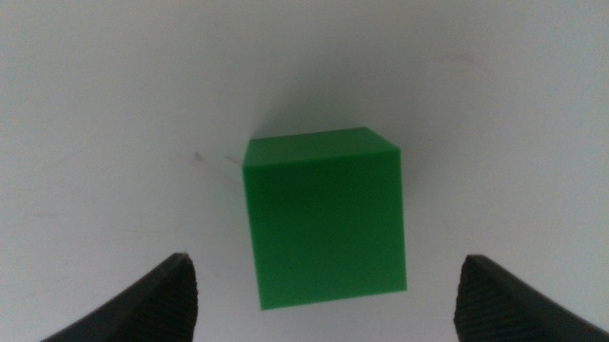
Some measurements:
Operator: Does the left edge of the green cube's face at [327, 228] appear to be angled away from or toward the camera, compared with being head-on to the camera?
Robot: toward the camera
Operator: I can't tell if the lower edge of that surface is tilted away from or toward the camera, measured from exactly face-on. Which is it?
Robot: away from the camera
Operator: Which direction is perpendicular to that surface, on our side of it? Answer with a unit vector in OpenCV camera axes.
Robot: [0.10, 0.22, -0.97]
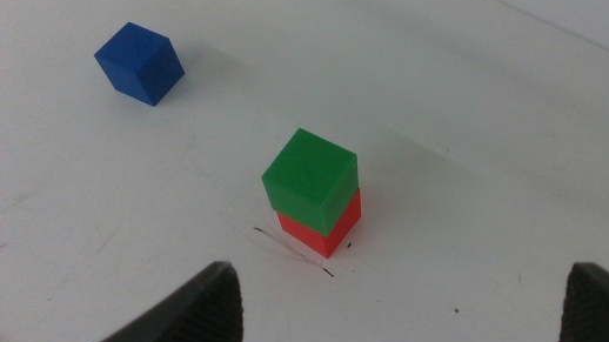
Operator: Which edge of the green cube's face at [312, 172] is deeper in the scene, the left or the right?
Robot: the left edge
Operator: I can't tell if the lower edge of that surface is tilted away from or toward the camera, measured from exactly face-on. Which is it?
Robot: toward the camera
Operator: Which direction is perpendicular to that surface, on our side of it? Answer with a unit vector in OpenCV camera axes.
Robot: [-0.15, -0.39, -0.91]
